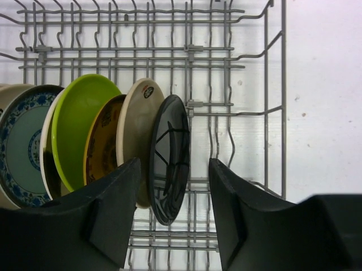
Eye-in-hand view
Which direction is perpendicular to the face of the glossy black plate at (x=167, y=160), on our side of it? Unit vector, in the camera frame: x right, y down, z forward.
x=0.96, y=0.02, z=-0.29
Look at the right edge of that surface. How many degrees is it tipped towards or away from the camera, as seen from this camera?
70° away from the camera
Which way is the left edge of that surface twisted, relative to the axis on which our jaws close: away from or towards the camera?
towards the camera
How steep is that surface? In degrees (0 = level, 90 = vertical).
74°
